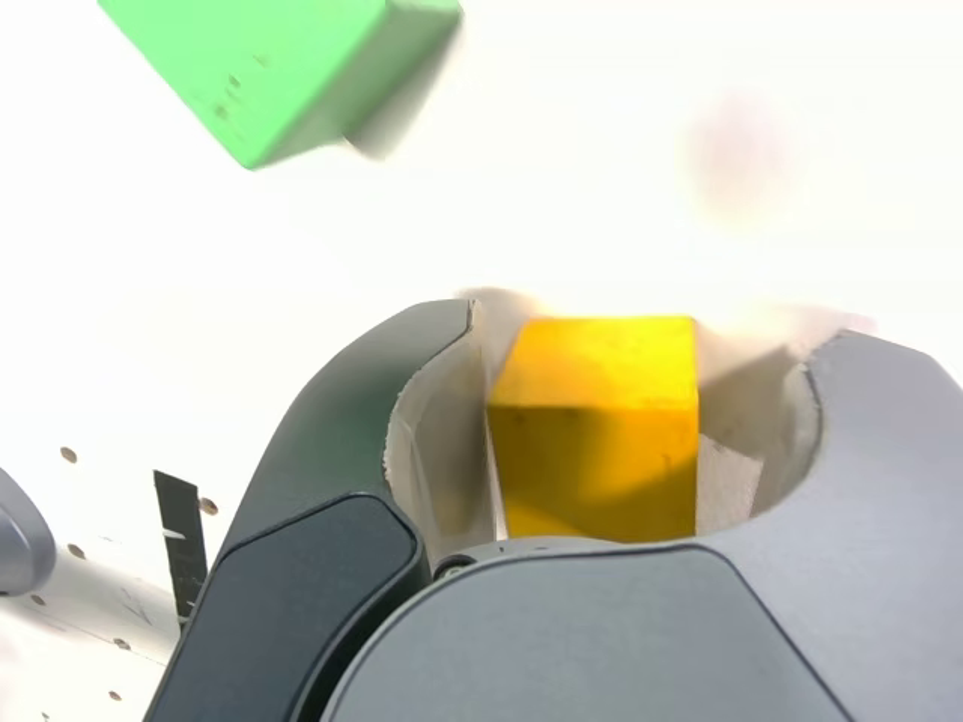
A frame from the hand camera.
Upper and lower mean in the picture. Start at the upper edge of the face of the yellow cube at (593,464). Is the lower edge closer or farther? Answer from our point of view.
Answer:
Farther
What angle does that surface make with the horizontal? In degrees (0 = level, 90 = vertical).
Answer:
7 deg
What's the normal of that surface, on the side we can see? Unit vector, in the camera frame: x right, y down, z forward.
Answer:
(-0.22, 0.39, -0.89)
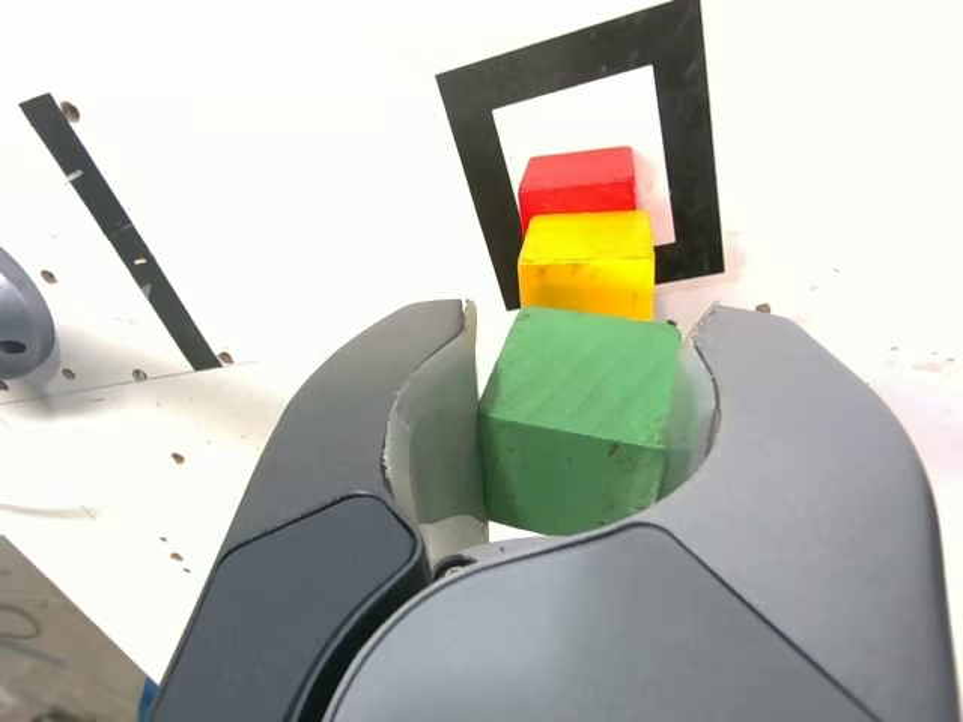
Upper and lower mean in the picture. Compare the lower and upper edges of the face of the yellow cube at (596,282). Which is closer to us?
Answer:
Upper
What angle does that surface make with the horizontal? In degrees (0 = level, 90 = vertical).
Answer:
4 deg
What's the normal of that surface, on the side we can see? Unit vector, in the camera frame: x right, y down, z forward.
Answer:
(-0.24, 0.53, -0.81)
